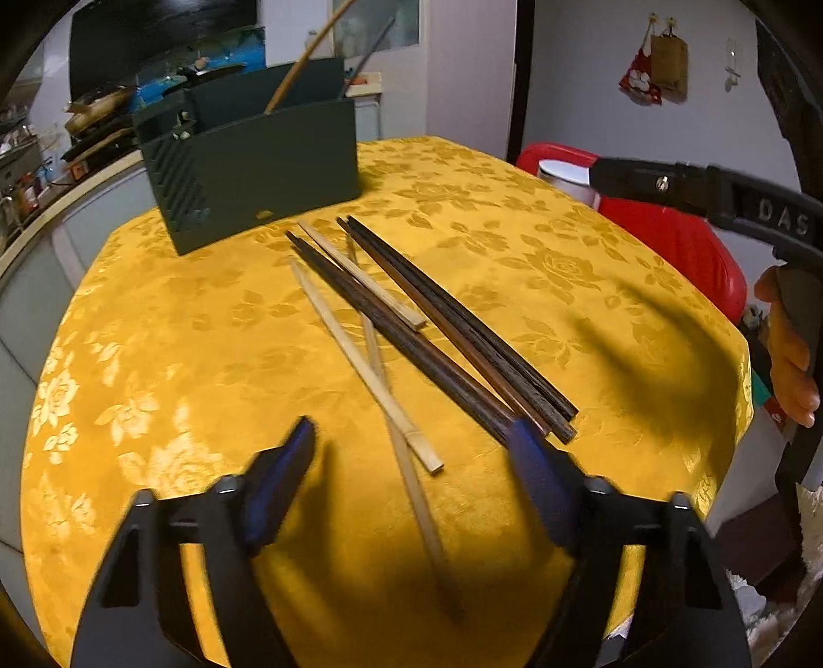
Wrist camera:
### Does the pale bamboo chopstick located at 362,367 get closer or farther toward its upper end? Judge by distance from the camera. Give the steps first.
Ends: upper 290,260; lower 439,470
Axis, lower to upper (right, down, forward): x=-0.55, y=-0.57, z=0.62
Result: farther

